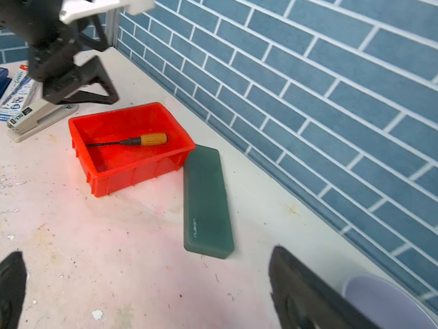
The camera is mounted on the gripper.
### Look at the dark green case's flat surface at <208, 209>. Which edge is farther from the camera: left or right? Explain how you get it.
Normal (right, down, forward): (0.38, -0.66, -0.65)
Result: Right

